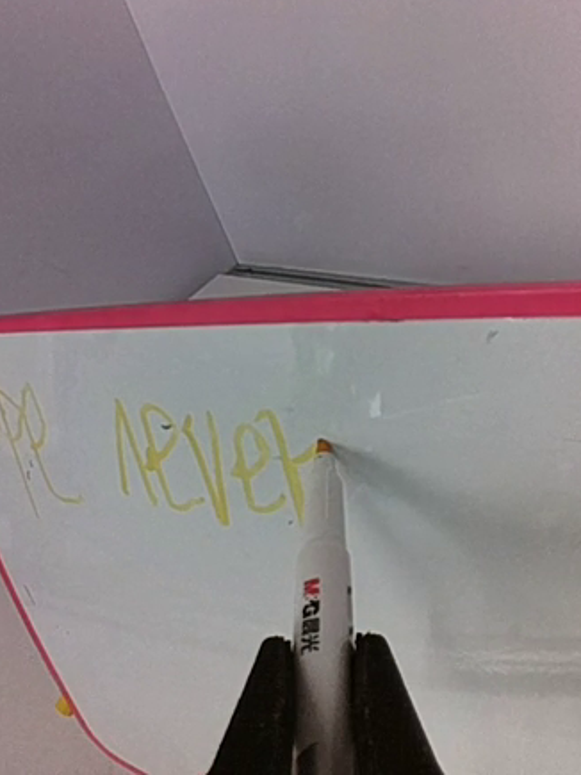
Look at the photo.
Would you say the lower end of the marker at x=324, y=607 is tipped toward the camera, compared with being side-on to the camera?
yes
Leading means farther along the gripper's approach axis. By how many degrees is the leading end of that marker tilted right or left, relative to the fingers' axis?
0°
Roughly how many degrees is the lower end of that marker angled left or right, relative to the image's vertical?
0°
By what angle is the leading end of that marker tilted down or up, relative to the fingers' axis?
5° down
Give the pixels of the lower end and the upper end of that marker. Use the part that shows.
x=323, y=774 and x=324, y=440
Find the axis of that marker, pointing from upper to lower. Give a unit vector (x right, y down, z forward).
[-0.05, 0.42, -0.90]
